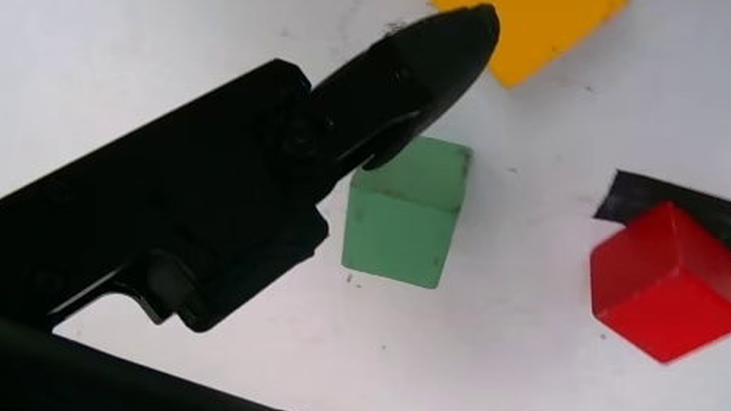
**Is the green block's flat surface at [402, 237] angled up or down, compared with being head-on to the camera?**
down

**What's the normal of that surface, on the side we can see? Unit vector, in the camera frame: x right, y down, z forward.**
(-0.22, 0.57, -0.79)

